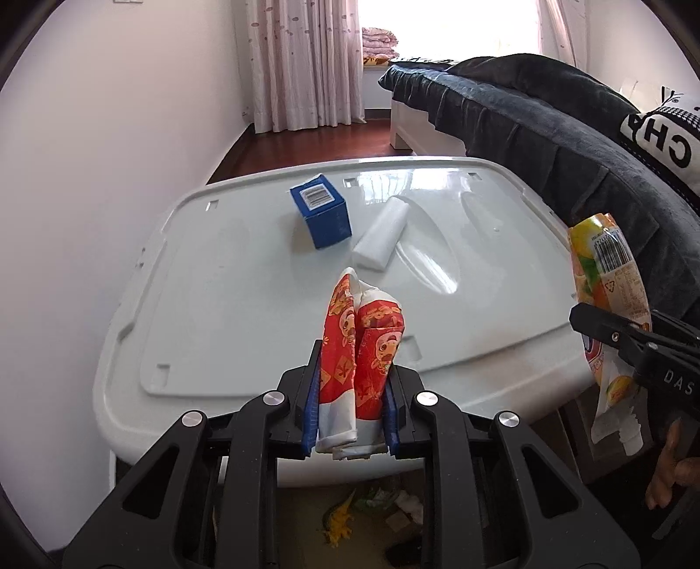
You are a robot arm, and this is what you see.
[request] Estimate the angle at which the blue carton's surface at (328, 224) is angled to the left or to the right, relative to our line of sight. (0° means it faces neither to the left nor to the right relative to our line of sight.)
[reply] 25° right
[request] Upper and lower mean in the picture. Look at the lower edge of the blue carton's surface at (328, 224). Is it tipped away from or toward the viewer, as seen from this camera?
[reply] Away
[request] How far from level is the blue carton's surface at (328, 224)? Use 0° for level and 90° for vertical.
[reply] 90°
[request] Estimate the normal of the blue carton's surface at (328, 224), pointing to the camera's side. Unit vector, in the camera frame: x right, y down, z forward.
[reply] (0.42, 0.67, -0.61)
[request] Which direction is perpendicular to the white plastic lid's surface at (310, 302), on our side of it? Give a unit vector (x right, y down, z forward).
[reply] (-0.03, -0.66, -0.75)
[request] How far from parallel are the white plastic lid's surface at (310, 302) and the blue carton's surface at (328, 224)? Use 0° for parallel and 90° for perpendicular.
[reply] 90°
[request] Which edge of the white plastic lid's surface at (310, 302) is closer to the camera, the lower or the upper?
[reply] Lower
